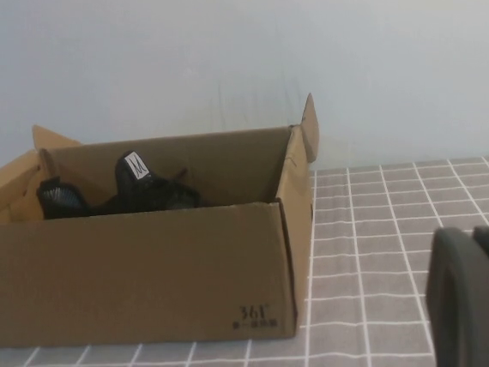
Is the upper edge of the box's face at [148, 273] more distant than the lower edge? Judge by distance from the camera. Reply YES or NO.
NO

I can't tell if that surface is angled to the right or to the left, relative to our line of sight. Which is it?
Left

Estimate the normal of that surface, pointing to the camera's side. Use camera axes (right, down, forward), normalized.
x=-0.16, y=0.41, z=-0.90

